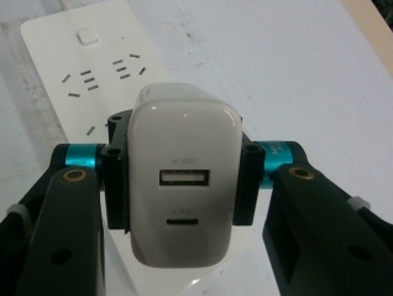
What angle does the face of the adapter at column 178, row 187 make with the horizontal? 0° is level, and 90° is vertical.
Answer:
34 degrees
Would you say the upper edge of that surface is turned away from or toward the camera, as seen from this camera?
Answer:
Toward
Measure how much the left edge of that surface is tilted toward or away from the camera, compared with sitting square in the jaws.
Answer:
Away by 1 degree
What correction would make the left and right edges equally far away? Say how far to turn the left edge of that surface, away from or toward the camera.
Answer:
Turn it away from the camera by 5 degrees
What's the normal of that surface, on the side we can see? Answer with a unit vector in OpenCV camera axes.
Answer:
[0.15, 0.28, -0.95]
